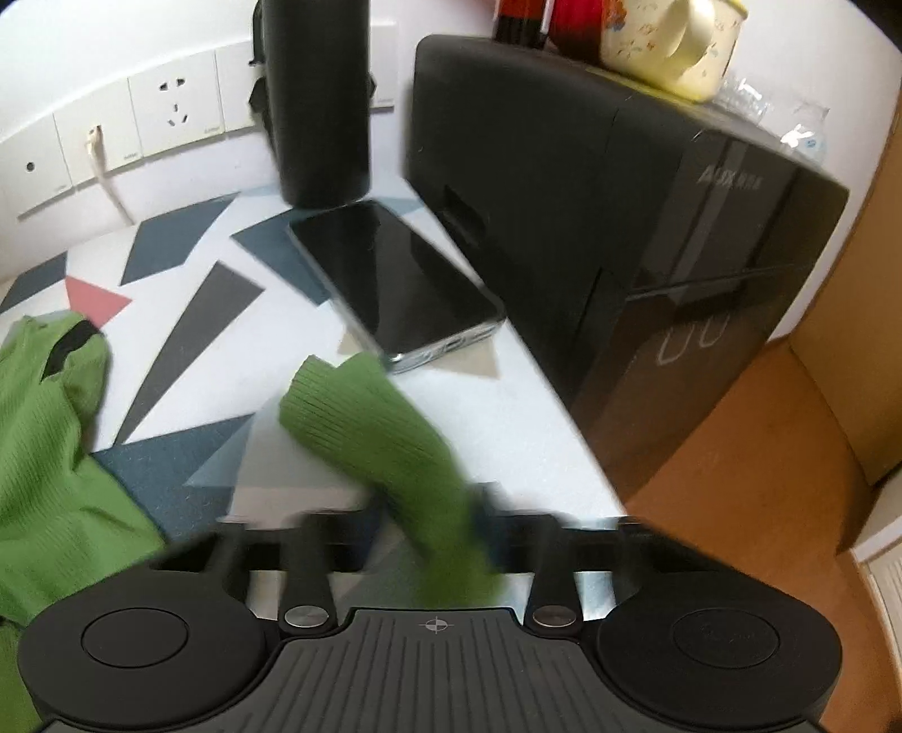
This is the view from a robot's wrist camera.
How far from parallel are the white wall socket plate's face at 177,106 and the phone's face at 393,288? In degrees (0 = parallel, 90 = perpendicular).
88°

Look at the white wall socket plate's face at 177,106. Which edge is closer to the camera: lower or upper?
the upper edge

